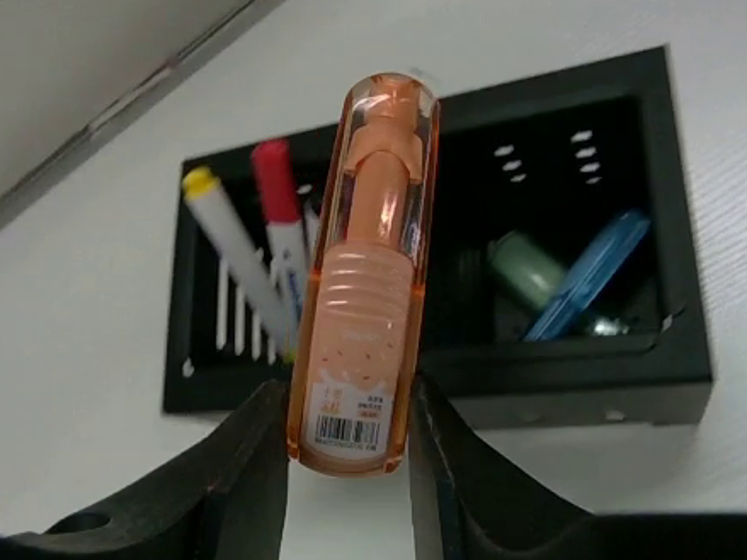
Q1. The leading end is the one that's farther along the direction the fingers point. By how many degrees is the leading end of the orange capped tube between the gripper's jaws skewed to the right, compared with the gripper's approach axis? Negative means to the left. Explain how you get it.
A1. Ends: upper (394,72); lower (340,476)
Axis, lower to upper (right, down, forward): [0.13, -0.98, 0.17]
Fingers: [0.00, -0.74, 0.67]
Result: 9

